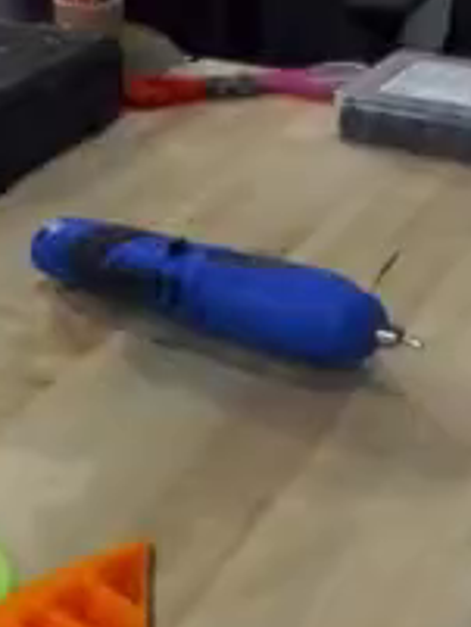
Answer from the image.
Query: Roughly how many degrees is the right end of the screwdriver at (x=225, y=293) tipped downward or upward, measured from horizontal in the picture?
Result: Downward by 17 degrees.
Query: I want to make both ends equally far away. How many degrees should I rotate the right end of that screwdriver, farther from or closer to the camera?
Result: Turn it farther from the camera by 29 degrees.
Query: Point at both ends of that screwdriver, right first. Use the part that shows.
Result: (x=417, y=350) and (x=34, y=236)
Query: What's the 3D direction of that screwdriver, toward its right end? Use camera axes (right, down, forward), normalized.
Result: x=0.85, y=0.26, z=-0.46
